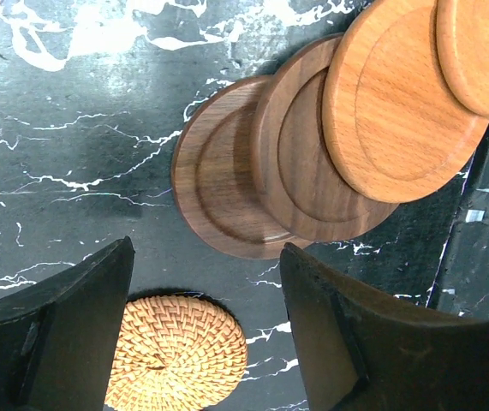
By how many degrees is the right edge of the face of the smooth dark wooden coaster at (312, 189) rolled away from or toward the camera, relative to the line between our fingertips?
18° away from the camera
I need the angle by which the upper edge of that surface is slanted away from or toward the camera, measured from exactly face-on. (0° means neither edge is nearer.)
15° toward the camera
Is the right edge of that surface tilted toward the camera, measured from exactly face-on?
nope
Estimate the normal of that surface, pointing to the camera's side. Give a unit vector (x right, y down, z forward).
[0.40, 0.26, -0.88]
